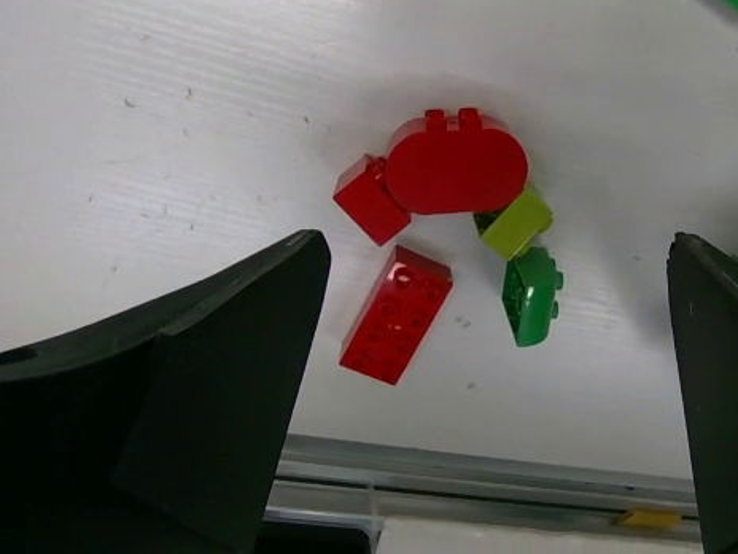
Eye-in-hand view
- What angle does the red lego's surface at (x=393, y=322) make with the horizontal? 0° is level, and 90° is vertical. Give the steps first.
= Normal (right, down, forward): (-0.03, 0.43, -0.90)
Up: (-0.04, 0.43, -0.90)
Result: 0°.
